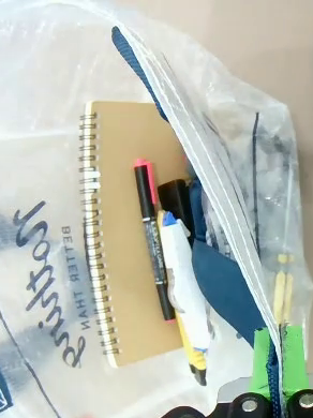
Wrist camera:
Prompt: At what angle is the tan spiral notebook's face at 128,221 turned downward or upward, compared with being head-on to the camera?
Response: Upward by 2 degrees

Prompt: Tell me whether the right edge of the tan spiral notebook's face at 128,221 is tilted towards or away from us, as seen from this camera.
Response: Away from us

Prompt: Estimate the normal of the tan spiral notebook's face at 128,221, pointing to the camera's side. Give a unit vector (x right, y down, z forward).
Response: [0.38, -0.06, -0.92]

